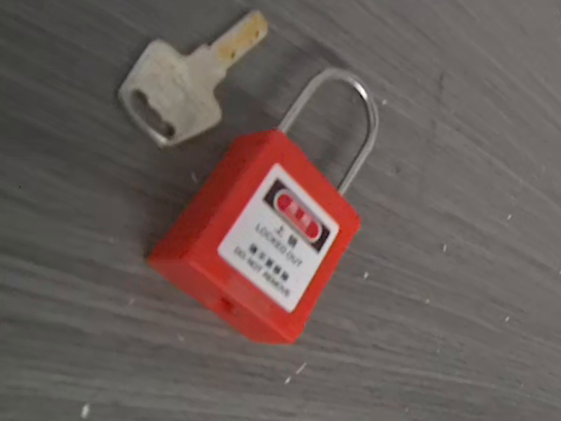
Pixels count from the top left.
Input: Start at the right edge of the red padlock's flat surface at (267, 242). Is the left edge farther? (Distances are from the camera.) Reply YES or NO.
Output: NO
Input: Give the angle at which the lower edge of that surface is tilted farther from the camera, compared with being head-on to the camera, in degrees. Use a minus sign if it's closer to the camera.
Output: -5
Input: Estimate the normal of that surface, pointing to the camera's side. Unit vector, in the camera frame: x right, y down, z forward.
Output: [0.57, -0.10, -0.82]
